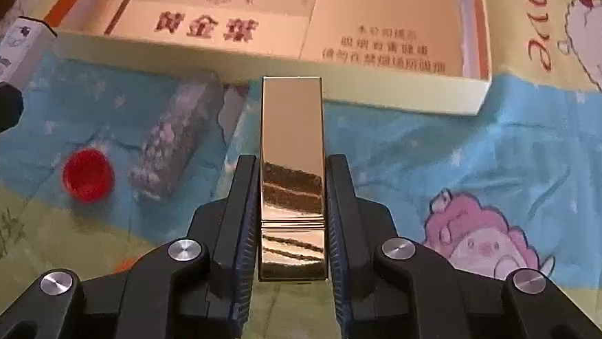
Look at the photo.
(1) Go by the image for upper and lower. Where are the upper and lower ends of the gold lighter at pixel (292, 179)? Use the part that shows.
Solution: (292, 77) and (292, 281)
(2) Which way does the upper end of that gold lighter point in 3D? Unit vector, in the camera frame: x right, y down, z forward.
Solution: [-0.01, -0.95, 0.32]
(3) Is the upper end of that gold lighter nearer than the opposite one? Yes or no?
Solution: no
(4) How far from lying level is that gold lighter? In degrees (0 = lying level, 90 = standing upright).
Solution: 8 degrees
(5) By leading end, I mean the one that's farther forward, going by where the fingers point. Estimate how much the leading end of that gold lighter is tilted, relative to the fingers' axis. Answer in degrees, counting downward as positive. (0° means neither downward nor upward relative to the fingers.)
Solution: -41
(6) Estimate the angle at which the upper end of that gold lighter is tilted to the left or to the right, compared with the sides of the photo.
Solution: 0 degrees
